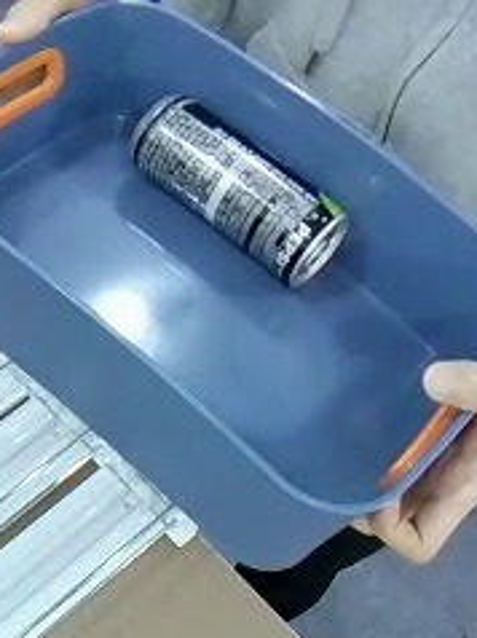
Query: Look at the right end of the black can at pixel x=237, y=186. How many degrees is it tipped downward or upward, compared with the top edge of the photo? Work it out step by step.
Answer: Ends: right x=330, y=257; left x=142, y=119
Result: 36° downward
